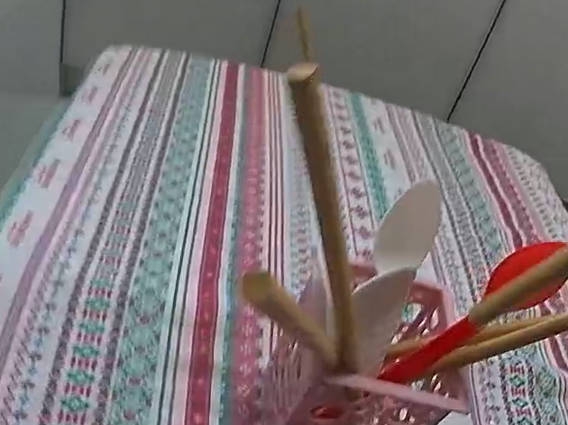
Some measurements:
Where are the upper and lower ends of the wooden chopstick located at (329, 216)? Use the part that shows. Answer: (299, 63) and (349, 371)
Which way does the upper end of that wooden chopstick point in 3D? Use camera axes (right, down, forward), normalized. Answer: [-0.17, -0.76, -0.63]
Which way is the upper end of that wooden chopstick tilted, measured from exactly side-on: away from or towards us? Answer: Towards us.
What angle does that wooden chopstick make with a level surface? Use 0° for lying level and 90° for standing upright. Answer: 63°.
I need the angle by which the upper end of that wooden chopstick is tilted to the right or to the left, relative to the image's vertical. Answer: 9° to the left.
